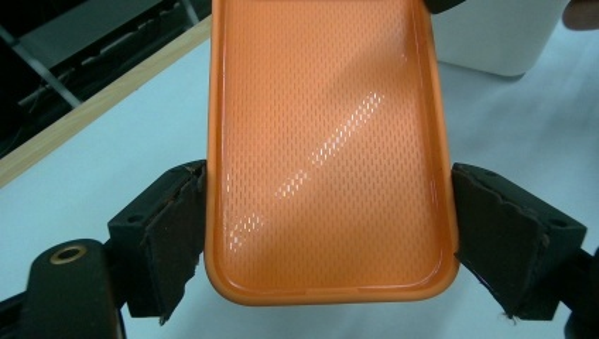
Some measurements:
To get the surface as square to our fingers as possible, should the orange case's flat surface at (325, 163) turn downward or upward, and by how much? Turn it down by 27°
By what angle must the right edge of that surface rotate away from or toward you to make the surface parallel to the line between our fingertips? Turn it away from me by 2°
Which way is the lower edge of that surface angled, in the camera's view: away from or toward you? Toward
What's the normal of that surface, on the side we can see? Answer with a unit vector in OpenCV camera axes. (-0.04, -0.17, -0.98)
